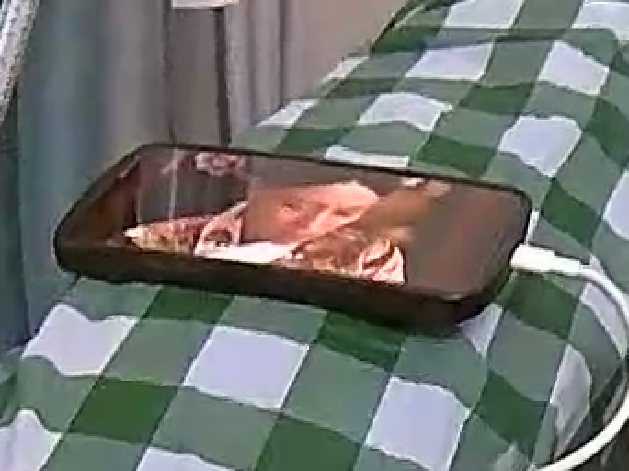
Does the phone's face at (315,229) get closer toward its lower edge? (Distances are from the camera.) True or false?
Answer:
True.
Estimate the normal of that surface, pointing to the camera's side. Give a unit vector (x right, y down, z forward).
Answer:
x=-0.01, y=-0.87, z=-0.49
